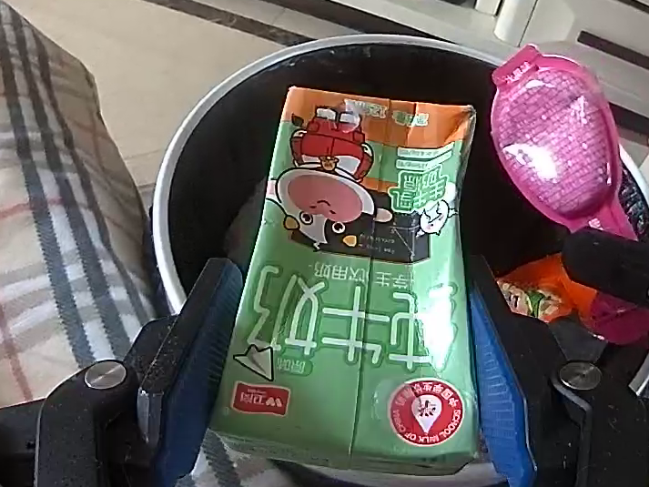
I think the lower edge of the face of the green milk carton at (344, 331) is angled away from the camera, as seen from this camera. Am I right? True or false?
False

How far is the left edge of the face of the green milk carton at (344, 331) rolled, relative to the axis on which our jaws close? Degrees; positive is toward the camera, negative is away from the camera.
0

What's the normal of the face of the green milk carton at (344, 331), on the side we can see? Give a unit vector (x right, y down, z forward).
[-0.01, -0.48, -0.88]

